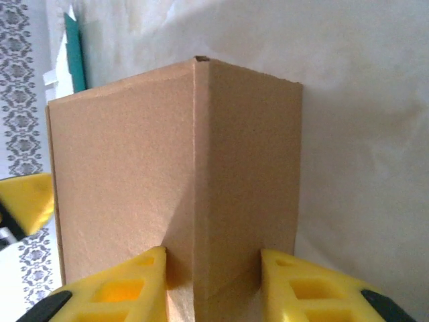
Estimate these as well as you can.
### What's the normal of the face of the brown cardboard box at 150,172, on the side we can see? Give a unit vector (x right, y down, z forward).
(-0.72, 0.09, -0.69)

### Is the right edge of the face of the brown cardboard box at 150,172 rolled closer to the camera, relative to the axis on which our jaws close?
yes

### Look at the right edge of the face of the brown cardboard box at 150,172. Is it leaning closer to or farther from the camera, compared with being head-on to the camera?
closer

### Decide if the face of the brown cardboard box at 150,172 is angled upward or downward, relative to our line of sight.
down

